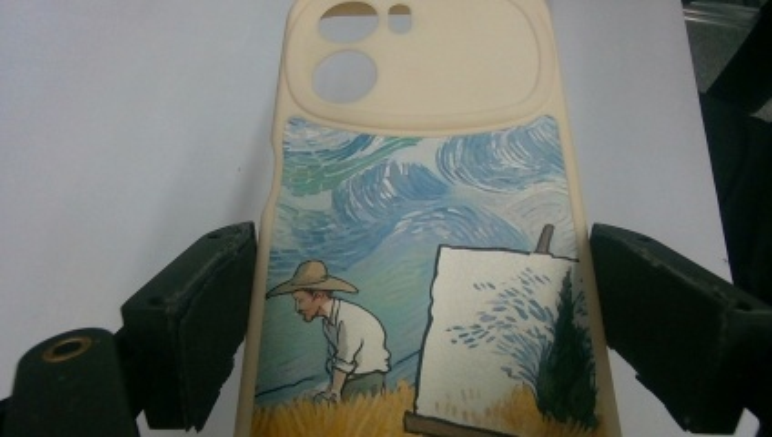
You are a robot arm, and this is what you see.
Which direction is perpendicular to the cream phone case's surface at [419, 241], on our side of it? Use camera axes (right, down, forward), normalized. x=-0.01, y=-0.35, z=-0.94
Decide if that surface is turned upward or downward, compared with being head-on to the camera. Up.
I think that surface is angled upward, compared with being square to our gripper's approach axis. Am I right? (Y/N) Y
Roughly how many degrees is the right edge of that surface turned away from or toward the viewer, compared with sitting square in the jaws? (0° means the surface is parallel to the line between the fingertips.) 0°.
